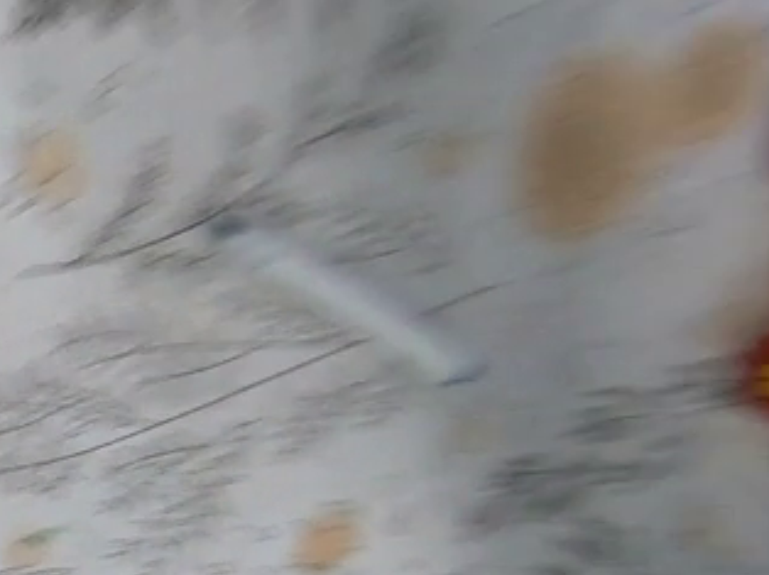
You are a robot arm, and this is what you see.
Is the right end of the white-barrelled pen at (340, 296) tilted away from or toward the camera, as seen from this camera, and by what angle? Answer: 37° away from the camera
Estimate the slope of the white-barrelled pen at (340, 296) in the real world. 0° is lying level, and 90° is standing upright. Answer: 2°
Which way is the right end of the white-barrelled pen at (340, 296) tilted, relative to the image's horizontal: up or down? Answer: Down
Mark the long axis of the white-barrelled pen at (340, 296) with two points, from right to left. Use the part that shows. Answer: (477, 377) and (212, 220)
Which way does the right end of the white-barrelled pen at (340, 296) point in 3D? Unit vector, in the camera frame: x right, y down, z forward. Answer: (0.64, 0.45, 0.62)
